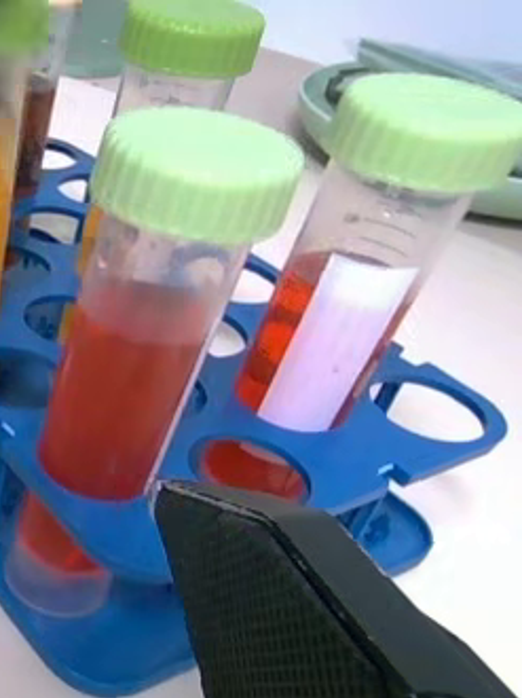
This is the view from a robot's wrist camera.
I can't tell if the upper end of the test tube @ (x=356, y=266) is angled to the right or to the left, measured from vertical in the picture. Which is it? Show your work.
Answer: Ends: upper (x=450, y=78); lower (x=279, y=425)
Result: right
